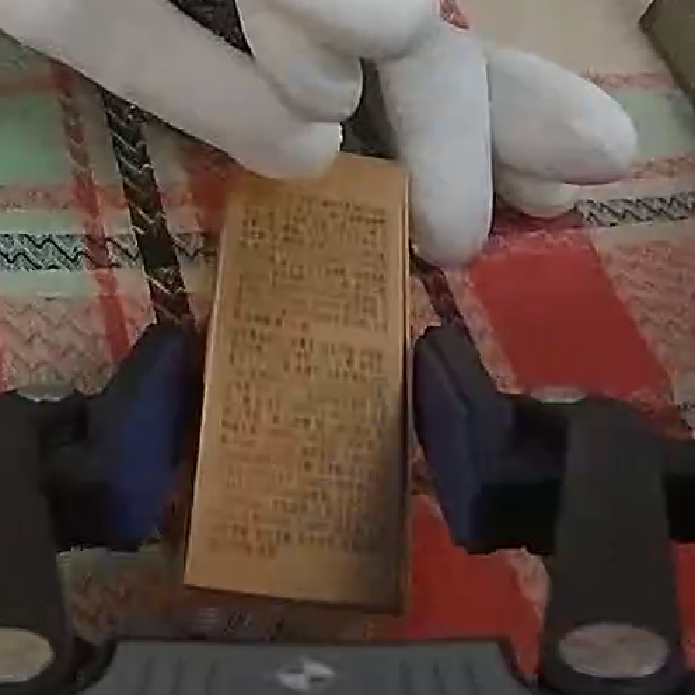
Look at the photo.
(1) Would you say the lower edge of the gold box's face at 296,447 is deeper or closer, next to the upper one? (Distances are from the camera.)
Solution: Closer.
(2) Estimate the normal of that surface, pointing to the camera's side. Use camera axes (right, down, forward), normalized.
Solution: [0.16, -0.52, -0.84]
